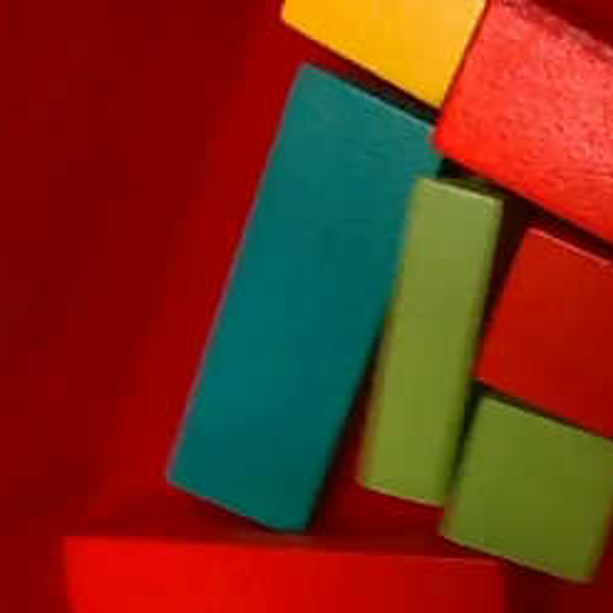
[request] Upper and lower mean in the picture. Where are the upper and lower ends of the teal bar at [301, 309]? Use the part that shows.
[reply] [370, 93] and [236, 517]
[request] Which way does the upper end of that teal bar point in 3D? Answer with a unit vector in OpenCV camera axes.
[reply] x=0.31, y=-0.93, z=-0.21
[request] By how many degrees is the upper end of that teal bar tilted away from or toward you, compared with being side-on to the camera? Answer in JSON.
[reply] {"direction": "toward", "degrees": 13}
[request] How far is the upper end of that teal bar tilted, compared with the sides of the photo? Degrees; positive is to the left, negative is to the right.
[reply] -17
